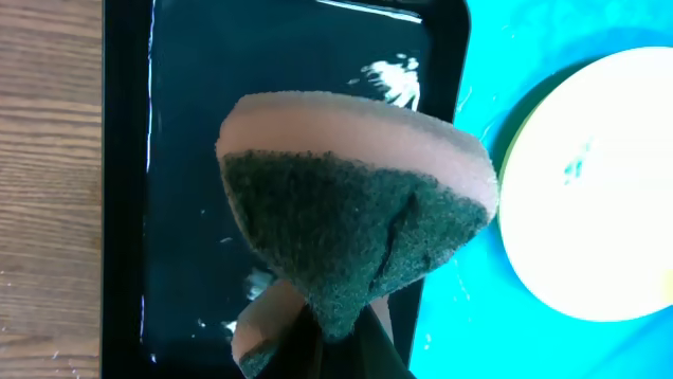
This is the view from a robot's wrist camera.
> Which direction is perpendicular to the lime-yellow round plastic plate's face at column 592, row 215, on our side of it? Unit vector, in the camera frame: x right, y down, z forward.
(0.08, 0.20, -0.98)
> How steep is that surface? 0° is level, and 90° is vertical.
1°
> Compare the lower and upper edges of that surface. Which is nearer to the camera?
upper
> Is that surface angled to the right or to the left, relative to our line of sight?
right
